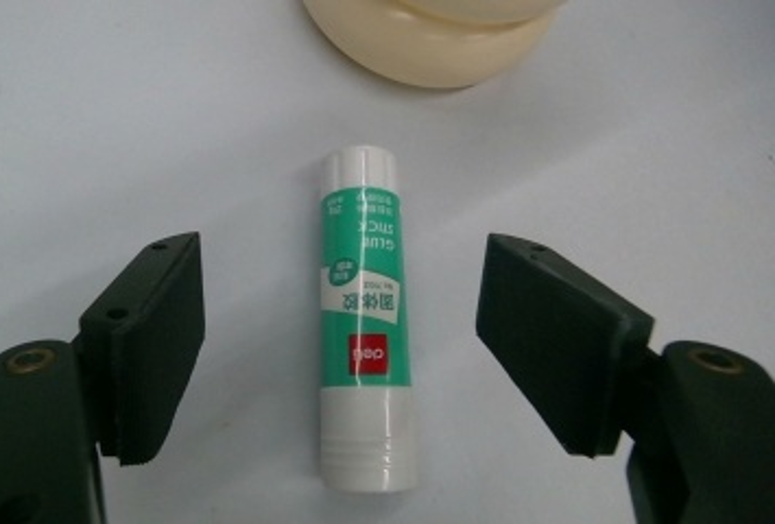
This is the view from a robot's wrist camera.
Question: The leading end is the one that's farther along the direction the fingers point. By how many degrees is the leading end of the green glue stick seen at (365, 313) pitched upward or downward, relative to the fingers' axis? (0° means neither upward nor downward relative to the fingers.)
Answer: Up by 58 degrees

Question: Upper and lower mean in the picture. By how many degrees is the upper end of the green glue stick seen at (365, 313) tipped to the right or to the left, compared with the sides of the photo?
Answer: Left by 2 degrees

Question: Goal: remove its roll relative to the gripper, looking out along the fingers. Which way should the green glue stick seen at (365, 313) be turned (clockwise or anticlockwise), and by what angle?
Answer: 0 degrees

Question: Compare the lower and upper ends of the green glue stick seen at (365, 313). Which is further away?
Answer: Upper

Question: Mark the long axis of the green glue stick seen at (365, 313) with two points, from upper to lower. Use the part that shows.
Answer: (360, 146) and (370, 492)

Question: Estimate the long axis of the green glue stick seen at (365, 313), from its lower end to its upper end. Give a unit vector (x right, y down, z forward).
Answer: [-0.04, -0.97, 0.24]

